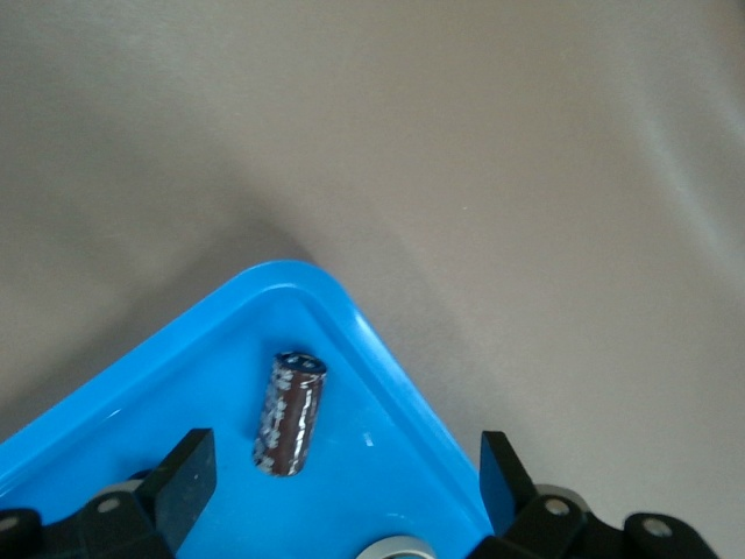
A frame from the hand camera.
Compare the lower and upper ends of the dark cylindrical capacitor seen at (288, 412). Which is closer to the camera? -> upper
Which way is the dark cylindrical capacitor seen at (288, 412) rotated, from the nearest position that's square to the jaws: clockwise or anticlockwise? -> clockwise
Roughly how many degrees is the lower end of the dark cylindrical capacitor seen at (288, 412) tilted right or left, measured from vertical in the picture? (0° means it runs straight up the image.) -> left by 12 deg
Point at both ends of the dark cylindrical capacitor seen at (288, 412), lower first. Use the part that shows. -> (274, 475) and (301, 353)
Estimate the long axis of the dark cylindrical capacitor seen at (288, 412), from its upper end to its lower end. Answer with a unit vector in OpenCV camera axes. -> [-0.23, 0.97, 0.12]
